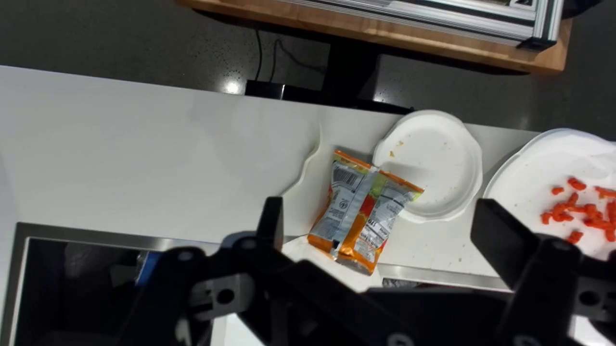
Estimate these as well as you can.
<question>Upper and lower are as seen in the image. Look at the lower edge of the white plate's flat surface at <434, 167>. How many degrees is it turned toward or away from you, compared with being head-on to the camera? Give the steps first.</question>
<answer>Normal (right, down, forward): (-0.01, -0.03, -1.00)
Result: 3 deg toward.</answer>
